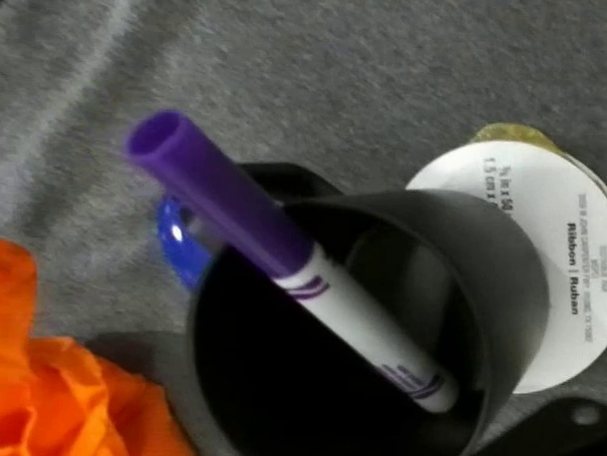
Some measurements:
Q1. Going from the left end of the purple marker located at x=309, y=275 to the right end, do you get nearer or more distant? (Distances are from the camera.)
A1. more distant

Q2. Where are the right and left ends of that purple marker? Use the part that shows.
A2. x=451, y=407 and x=142, y=121

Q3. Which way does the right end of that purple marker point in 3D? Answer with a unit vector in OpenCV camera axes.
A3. x=0.54, y=0.58, z=0.61

